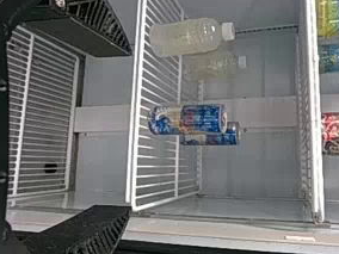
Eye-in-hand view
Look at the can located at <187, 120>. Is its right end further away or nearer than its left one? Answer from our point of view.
nearer

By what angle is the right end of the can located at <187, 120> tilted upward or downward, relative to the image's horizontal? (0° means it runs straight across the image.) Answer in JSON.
{"direction": "up", "degrees": 3}

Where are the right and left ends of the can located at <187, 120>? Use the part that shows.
<225, 118> and <148, 122>

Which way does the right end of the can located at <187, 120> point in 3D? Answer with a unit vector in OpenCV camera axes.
[0.93, -0.05, -0.36]

